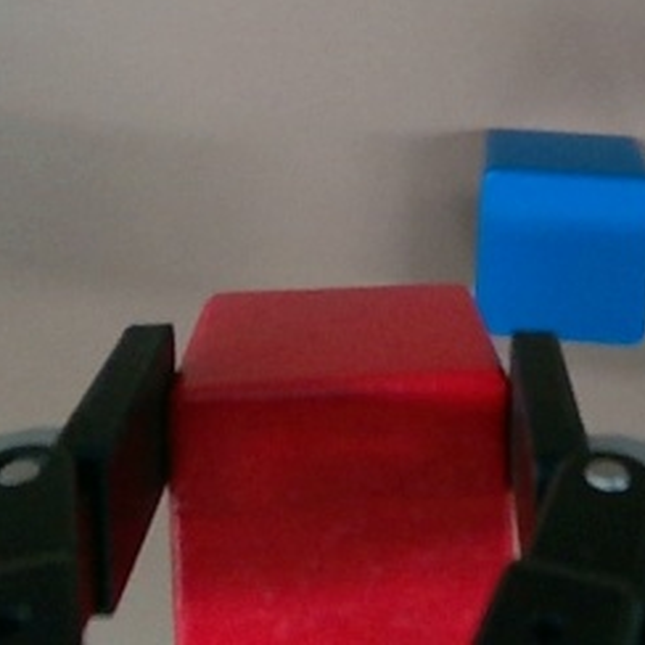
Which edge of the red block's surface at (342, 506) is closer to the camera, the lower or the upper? The upper edge
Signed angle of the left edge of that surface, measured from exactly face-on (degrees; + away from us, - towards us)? -1
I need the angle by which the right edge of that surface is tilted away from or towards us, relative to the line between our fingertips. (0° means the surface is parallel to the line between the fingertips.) Away from us by 4°
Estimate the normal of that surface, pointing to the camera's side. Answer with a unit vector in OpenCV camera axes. x=0.00, y=0.29, z=-0.96
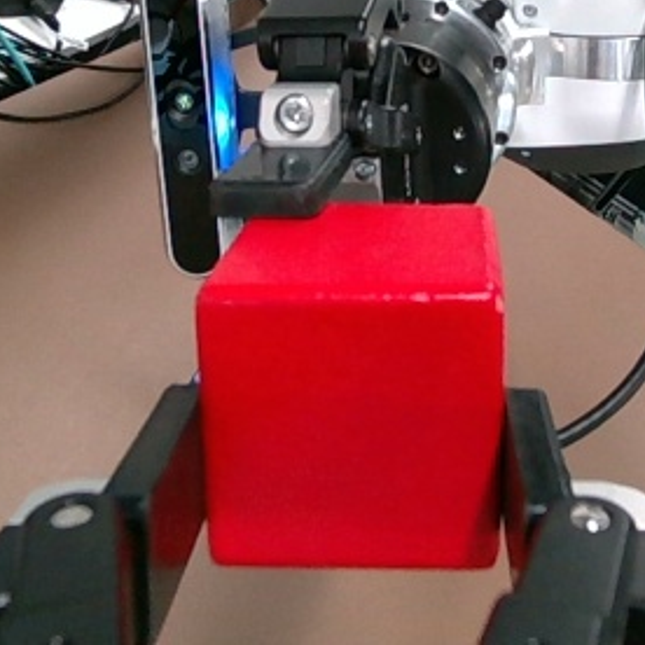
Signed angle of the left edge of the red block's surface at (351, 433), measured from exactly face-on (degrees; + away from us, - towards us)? 5
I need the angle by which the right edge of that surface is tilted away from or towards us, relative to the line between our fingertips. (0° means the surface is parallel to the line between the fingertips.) Towards us by 1°
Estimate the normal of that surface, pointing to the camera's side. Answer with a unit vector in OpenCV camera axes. x=-0.12, y=0.31, z=-0.94
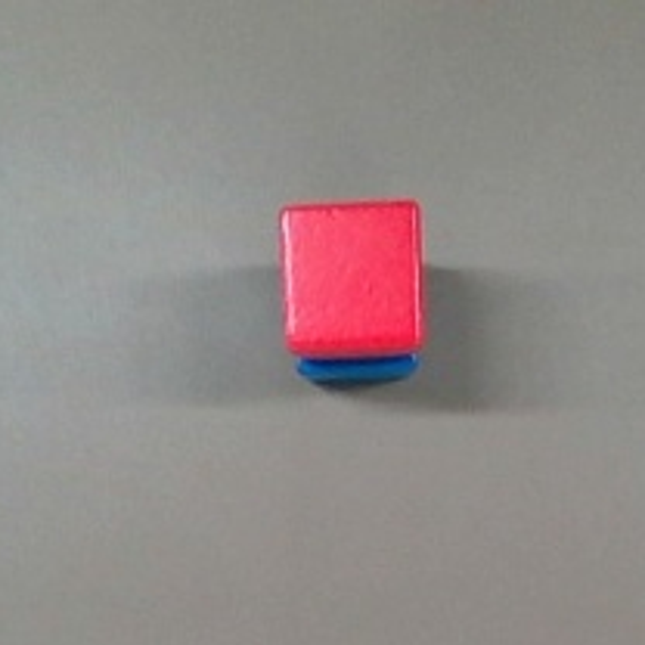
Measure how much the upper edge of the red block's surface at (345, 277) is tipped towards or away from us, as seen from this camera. Away from us by 5°
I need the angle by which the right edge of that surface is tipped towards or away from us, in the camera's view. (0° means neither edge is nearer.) Towards us by 5°
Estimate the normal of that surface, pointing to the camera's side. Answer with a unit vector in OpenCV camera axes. x=-0.11, y=-0.05, z=-0.99
